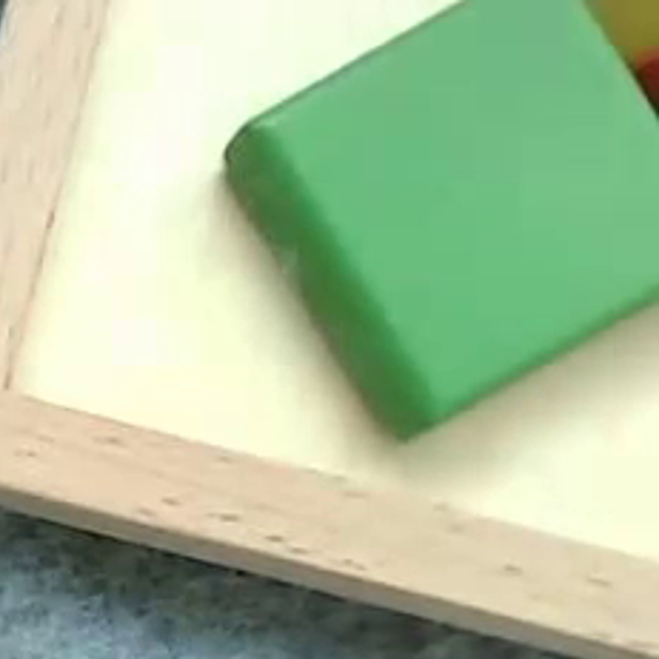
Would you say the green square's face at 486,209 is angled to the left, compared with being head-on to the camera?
No.
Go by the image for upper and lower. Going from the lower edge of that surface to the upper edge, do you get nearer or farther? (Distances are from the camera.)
Farther.
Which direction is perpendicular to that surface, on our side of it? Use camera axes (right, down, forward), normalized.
[0.34, -0.32, -0.88]
